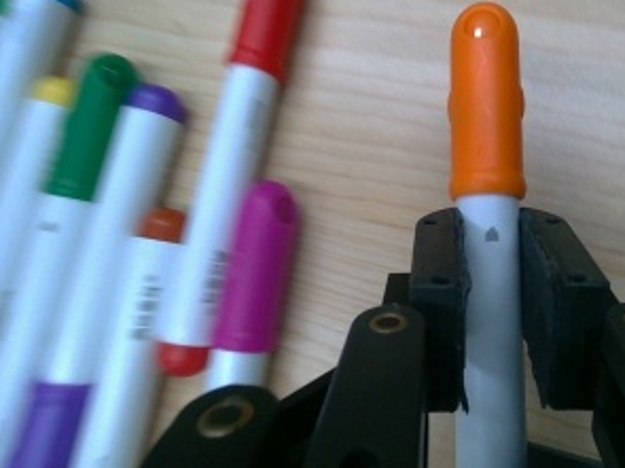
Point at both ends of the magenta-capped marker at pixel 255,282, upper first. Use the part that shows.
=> 275,182 and 234,390
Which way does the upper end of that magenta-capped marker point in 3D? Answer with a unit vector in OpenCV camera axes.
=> (0.17, -0.98, 0.05)
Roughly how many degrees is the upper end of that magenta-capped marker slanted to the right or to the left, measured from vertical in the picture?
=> 11° to the right
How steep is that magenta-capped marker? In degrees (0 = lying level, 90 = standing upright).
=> 0°
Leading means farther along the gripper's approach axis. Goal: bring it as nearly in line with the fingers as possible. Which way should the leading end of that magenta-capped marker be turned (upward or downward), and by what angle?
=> turn it 64° downward
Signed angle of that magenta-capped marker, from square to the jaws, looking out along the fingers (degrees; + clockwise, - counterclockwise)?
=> 9
